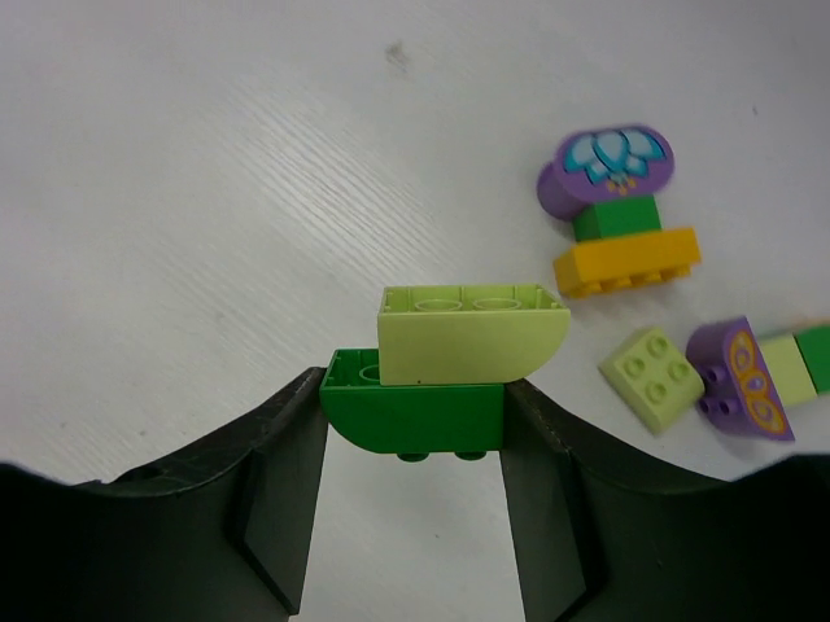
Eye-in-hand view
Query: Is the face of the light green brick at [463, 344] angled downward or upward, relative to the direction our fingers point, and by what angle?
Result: Up by 33°.
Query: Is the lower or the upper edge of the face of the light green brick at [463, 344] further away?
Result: Lower.
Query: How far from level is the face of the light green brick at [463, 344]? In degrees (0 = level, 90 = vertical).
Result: 25°.
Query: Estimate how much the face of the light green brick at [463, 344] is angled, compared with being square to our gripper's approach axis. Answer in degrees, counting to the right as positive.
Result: 1
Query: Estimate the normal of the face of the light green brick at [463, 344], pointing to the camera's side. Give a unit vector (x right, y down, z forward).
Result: x=0.01, y=0.27, z=-0.96
